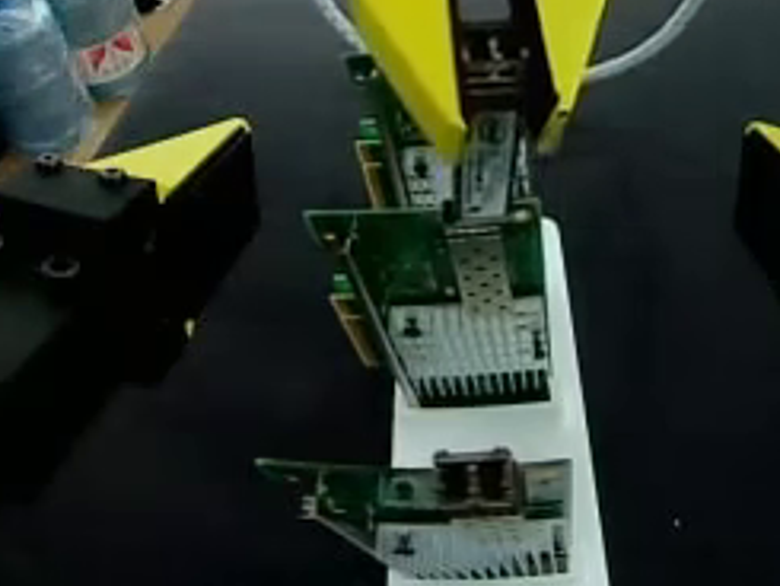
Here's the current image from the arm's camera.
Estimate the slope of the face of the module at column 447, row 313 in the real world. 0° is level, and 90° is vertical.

87 deg

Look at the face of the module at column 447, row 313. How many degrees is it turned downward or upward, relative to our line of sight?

56 deg downward

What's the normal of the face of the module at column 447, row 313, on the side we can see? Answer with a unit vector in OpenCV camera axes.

x=-0.08, y=0.81, z=-0.58

